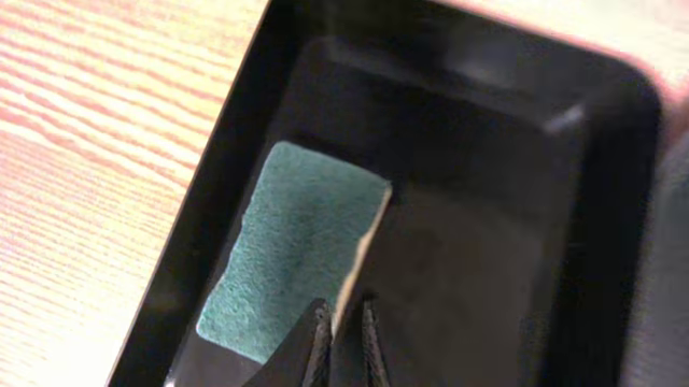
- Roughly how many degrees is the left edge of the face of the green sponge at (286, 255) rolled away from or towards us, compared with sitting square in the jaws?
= towards by 3°
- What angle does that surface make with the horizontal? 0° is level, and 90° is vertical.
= 2°
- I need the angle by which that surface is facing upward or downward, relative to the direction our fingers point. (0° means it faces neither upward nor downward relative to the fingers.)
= up by 36°
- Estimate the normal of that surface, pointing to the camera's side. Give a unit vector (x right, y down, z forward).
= x=0.04, y=-0.17, z=-0.98
